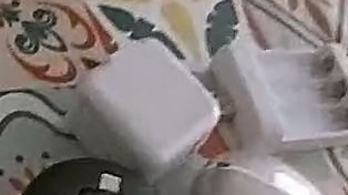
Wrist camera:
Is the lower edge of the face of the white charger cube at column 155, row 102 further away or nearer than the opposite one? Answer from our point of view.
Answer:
nearer
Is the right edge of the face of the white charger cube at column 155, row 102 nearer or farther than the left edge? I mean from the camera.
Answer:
farther
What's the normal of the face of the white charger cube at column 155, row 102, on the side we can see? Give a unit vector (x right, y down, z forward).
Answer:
[0.36, -0.55, -0.75]
